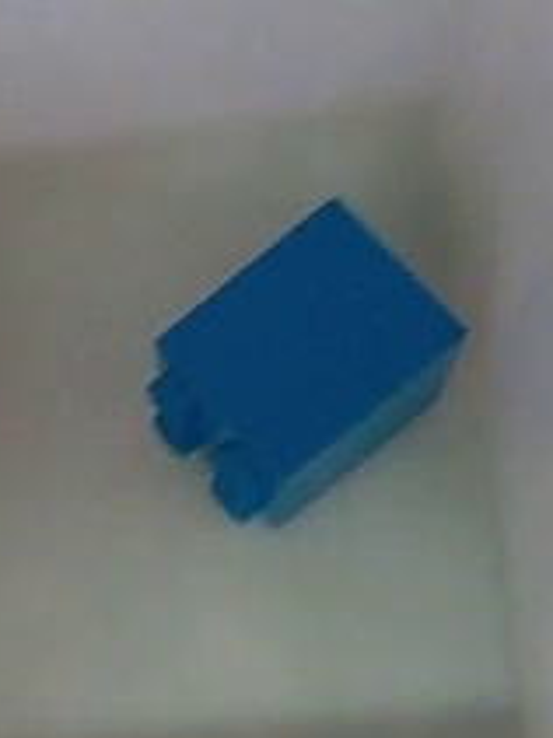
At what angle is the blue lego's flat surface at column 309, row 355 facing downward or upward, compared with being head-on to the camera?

19° up

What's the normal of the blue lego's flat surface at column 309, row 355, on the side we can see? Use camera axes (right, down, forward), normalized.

(0.04, -0.31, -0.95)

